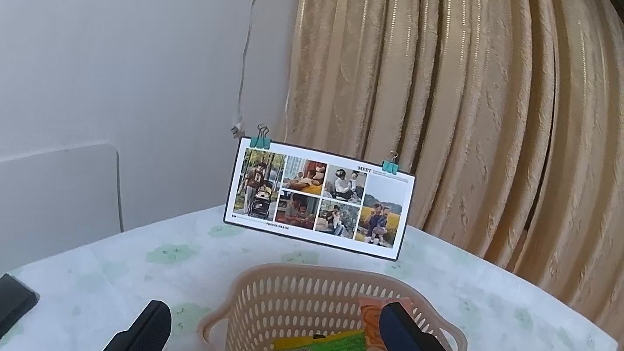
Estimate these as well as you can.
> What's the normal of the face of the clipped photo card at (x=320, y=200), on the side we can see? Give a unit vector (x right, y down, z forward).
x=0.02, y=-0.08, z=-1.00
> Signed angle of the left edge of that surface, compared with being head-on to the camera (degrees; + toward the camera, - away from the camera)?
3
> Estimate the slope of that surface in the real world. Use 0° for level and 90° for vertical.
73°
